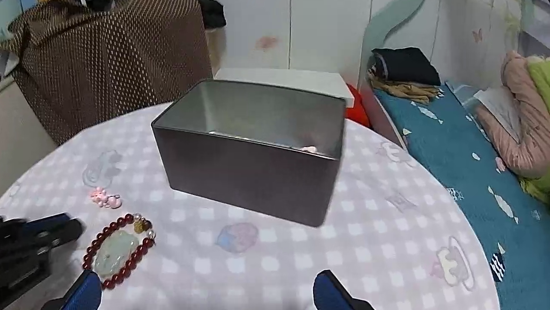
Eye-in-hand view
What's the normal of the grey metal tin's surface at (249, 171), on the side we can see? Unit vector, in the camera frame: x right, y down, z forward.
x=-0.26, y=0.59, z=-0.77
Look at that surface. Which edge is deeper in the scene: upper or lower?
Lower.
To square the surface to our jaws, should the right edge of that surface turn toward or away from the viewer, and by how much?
Turn it 26° away from the viewer.
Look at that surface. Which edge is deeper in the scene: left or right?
Left.
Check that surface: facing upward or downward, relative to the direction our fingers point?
Down.
